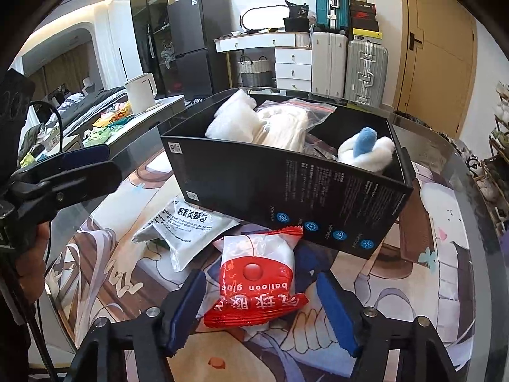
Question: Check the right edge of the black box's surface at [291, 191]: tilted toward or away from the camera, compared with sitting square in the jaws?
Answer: Toward

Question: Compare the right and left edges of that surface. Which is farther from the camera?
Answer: Left

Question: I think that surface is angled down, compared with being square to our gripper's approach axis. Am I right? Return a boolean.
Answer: True

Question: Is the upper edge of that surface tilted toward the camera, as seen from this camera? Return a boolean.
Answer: True

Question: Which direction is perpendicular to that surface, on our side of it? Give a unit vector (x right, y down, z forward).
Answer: (-0.42, 0.63, -0.66)

